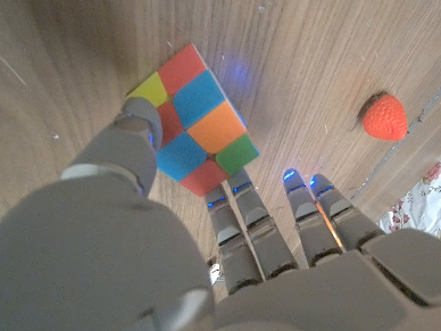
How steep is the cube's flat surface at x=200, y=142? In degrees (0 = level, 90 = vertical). 5°
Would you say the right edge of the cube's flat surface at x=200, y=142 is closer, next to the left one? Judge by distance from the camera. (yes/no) no
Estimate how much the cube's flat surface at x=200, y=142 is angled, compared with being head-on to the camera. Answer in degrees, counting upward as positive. -38
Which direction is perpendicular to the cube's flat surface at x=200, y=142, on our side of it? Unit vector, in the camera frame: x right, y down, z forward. [0.33, 0.65, -0.69]
